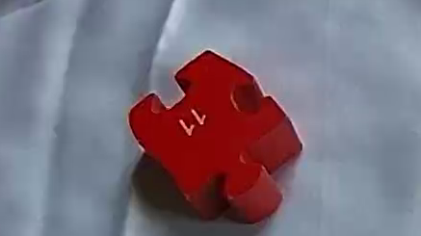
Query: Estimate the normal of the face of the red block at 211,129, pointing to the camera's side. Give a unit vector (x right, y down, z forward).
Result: [-0.37, -0.54, -0.76]
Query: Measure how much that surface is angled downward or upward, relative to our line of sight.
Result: 34 degrees up.
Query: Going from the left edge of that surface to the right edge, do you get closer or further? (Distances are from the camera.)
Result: Closer.
